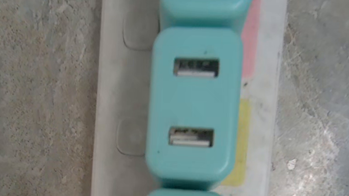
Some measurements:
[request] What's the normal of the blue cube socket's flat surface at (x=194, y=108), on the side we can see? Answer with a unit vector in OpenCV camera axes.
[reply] x=-0.01, y=-0.31, z=-0.95
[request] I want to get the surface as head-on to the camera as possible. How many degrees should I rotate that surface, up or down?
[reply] turn it down by 16°
